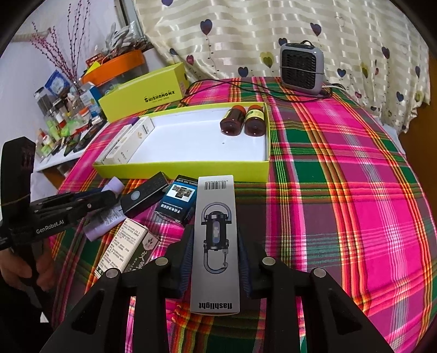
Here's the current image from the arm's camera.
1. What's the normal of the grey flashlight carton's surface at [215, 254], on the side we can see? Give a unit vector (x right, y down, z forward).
(-0.08, -0.66, -0.75)
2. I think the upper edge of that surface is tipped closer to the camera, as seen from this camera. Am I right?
no
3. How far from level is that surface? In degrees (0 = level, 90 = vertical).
5 deg
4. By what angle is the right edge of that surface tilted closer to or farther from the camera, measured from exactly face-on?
6 deg closer to the camera
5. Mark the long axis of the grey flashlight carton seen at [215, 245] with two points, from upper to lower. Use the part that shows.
[216, 175] and [214, 315]
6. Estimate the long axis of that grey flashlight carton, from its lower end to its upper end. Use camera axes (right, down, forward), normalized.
(0.00, -0.75, 0.66)
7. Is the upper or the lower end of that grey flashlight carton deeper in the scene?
the upper end
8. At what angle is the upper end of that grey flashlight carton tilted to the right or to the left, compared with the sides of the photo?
1 deg to the right
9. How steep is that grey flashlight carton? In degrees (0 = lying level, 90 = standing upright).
1 deg
